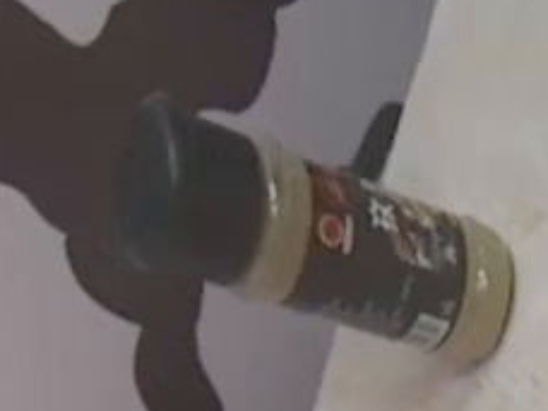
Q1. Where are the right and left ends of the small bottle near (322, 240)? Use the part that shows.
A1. (511, 308) and (117, 166)

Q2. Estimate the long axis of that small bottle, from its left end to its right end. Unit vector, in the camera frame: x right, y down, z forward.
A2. (0.90, 0.23, 0.36)

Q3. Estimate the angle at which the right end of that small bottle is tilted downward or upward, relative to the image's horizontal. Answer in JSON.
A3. {"direction": "down", "degrees": 20}

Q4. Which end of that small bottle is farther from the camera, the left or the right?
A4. Right.

